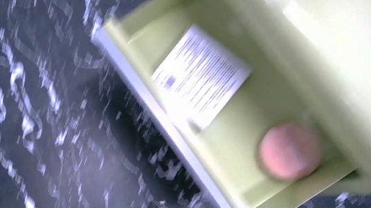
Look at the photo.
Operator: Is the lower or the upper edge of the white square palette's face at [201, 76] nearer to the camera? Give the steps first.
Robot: Normal (right, down, forward): x=0.29, y=-0.26, z=-0.92
Result: the lower edge
